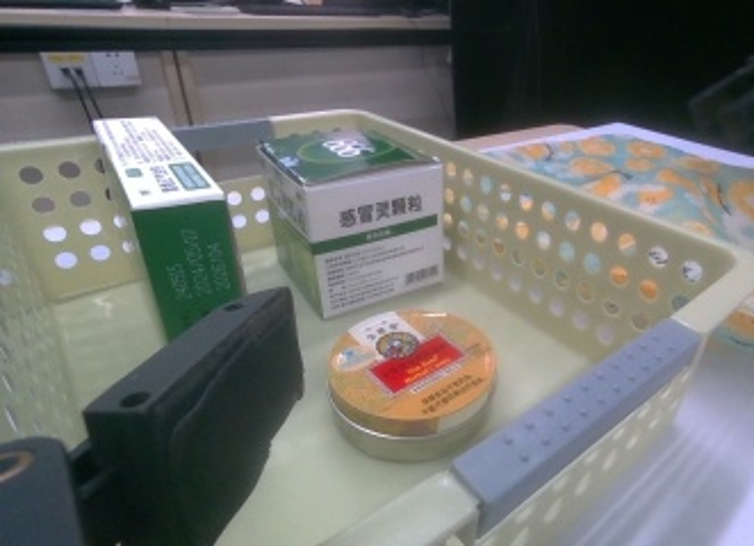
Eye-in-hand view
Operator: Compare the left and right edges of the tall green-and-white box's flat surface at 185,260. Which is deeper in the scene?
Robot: Right
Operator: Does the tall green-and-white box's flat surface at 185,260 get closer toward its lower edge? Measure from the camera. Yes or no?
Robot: No
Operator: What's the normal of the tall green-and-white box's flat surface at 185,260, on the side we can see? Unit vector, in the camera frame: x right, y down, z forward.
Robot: (0.41, 0.45, -0.79)
